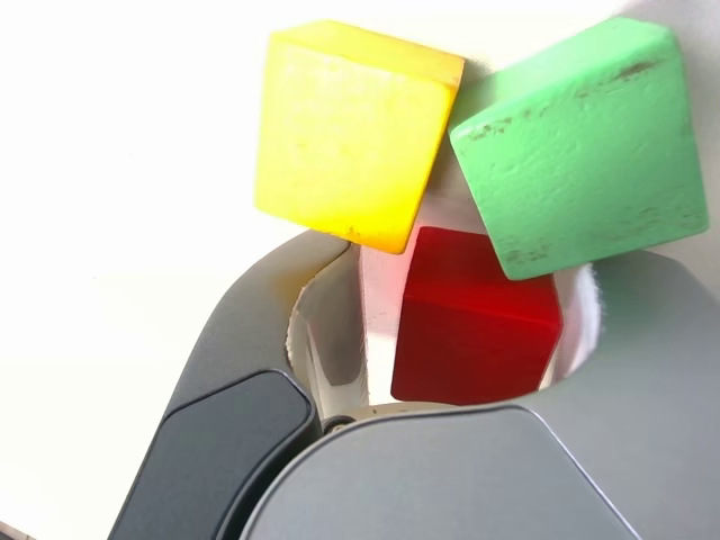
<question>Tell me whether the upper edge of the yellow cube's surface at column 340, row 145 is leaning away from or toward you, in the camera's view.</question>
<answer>toward me</answer>
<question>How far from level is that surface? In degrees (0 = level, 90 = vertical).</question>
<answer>2 deg</answer>
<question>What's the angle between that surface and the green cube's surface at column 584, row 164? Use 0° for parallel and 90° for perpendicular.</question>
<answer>1 deg</answer>
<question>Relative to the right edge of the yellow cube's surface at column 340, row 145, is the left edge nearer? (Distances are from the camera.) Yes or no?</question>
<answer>no</answer>
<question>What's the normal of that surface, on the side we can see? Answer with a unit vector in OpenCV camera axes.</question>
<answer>[-0.25, 0.51, -0.82]</answer>
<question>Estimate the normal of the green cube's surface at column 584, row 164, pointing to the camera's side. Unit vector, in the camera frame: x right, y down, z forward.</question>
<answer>[-0.24, 0.51, -0.83]</answer>
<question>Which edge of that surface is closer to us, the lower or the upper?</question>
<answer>the upper edge</answer>
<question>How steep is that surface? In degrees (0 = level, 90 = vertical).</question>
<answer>3 deg</answer>
